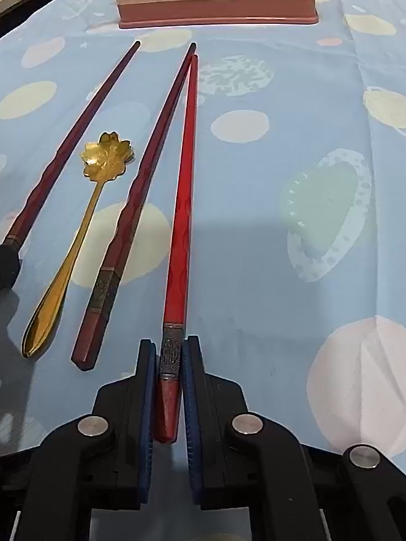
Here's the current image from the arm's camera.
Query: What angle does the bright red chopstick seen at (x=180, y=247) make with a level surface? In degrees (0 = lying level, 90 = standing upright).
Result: 1 deg.
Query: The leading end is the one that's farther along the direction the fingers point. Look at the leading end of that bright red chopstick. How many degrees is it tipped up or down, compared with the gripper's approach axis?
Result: 41 deg up.
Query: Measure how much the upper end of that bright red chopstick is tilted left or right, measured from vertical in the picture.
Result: 5 deg right.
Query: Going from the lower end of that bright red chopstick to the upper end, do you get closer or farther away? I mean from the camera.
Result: Farther away.
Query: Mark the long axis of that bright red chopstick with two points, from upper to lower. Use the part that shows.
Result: (x=195, y=52) and (x=163, y=443)
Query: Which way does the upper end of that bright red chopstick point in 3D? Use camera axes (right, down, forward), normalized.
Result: (0.04, -0.84, 0.54)
